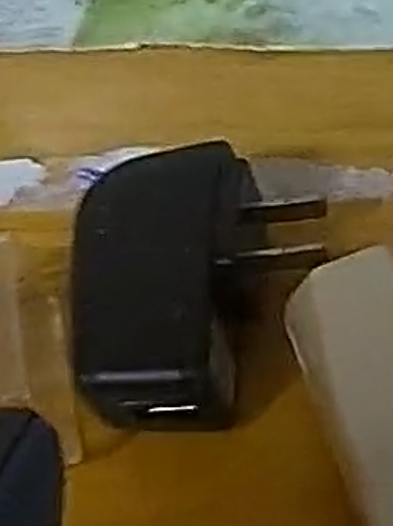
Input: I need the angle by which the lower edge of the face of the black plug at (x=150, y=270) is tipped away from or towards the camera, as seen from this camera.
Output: 35° towards
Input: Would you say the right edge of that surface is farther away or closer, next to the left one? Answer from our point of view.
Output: closer
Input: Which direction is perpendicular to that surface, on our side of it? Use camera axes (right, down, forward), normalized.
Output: x=-0.34, y=-0.53, z=-0.78
